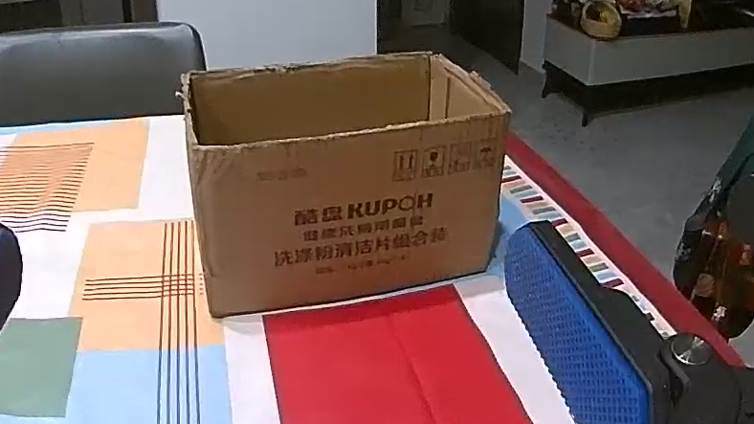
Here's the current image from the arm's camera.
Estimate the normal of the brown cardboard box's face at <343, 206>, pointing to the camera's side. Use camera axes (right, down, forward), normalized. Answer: [0.30, 0.55, -0.78]
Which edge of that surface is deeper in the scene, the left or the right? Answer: the right edge
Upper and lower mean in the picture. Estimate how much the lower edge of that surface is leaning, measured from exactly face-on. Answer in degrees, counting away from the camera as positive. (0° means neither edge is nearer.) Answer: 34
